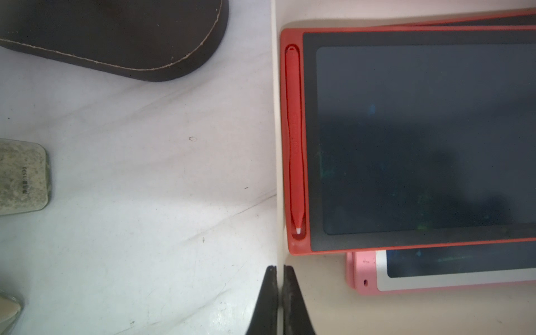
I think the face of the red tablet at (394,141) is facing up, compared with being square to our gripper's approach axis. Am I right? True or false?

true

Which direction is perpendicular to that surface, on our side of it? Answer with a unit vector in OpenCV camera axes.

[0.02, 0.02, -1.00]

